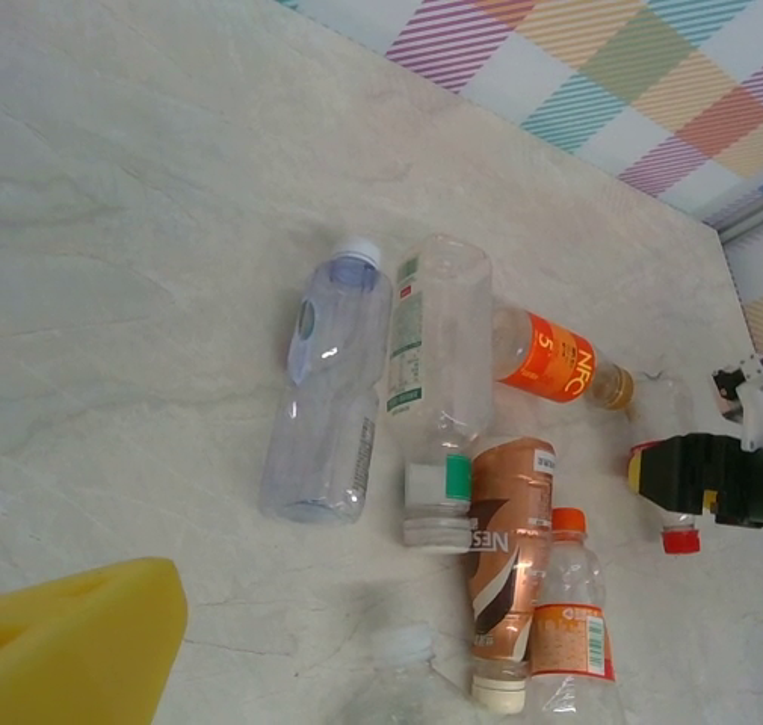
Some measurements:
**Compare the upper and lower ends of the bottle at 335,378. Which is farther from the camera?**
Upper.

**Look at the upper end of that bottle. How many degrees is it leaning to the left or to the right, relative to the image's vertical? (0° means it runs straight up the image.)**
Right by 11 degrees.

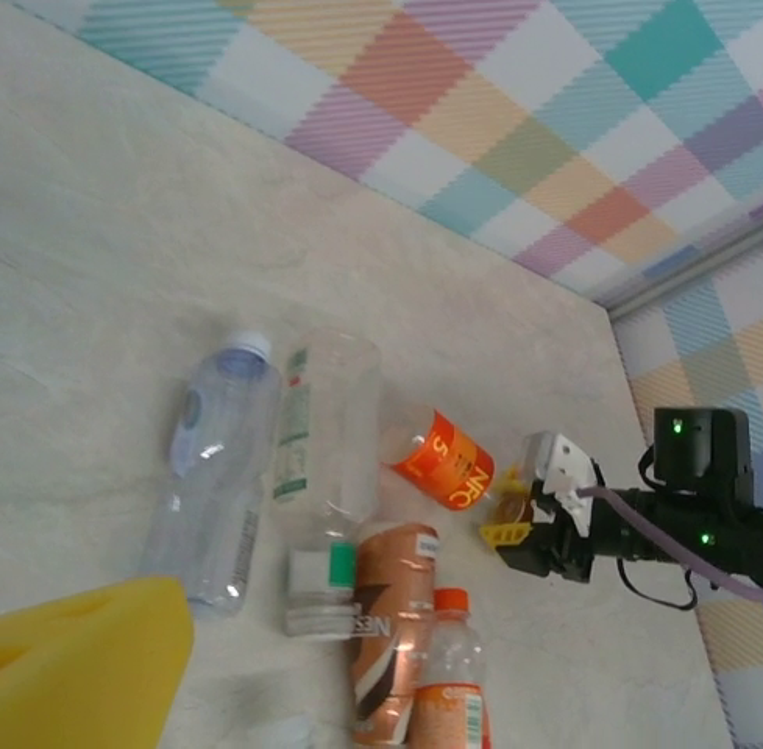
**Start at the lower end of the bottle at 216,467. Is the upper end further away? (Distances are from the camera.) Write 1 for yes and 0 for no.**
1

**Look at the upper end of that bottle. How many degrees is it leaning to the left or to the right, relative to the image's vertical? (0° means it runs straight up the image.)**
Right by 11 degrees.

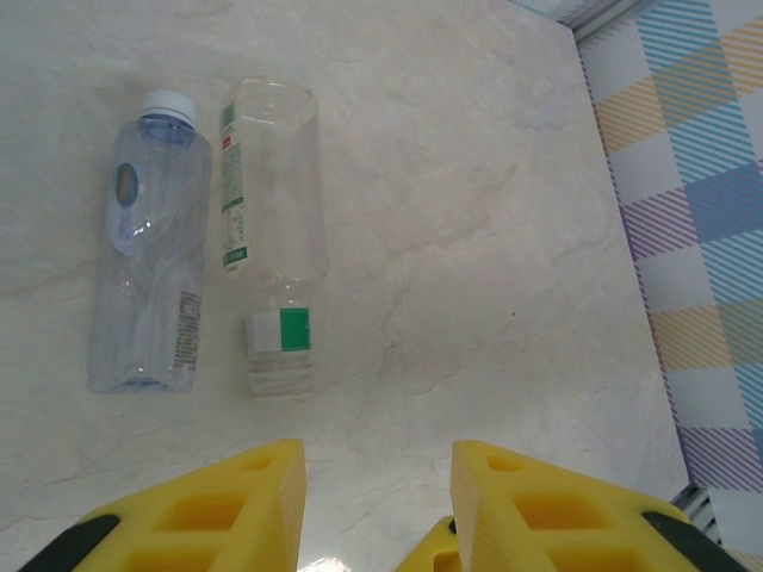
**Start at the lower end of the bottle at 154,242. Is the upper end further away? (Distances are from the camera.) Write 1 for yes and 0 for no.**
1

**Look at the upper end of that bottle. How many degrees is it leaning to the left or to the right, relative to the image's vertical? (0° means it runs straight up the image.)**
Right by 3 degrees.

